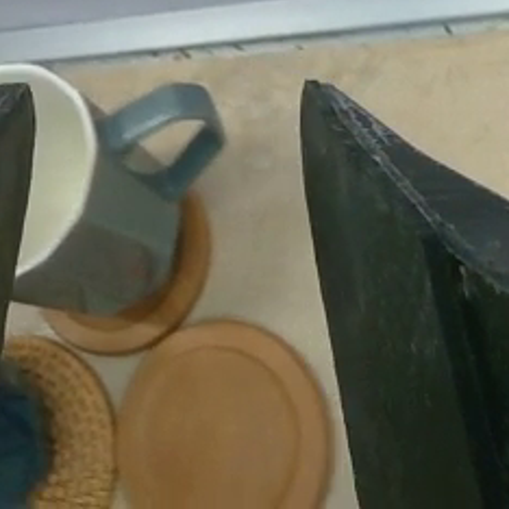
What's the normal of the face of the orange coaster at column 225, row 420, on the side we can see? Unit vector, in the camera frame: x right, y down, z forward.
x=-0.32, y=-0.18, z=-0.93
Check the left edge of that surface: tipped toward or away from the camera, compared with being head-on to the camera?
Away from the camera.
